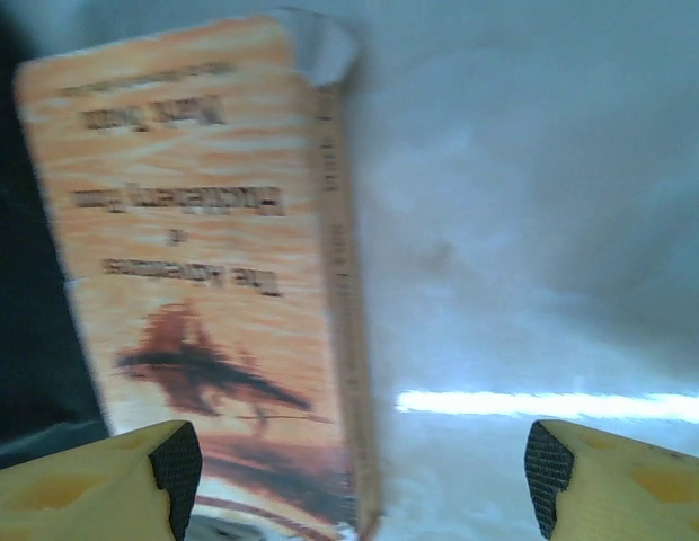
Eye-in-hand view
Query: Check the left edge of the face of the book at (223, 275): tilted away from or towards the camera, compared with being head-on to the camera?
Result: Away from the camera.
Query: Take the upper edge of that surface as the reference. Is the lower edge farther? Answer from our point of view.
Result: Yep.
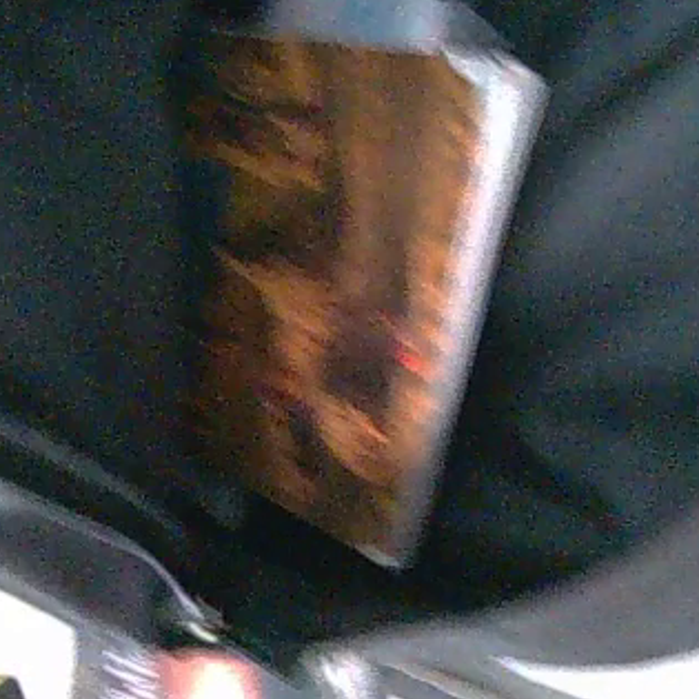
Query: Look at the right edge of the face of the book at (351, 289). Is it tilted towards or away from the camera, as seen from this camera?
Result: Towards the camera.
